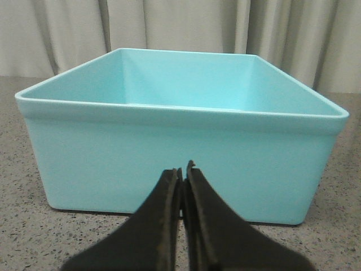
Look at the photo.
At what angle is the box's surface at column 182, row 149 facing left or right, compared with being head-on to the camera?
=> 3 deg left
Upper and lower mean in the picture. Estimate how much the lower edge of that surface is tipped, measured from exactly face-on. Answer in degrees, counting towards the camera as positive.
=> -32
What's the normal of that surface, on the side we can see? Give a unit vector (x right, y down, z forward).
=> (-0.05, 0.49, -0.87)
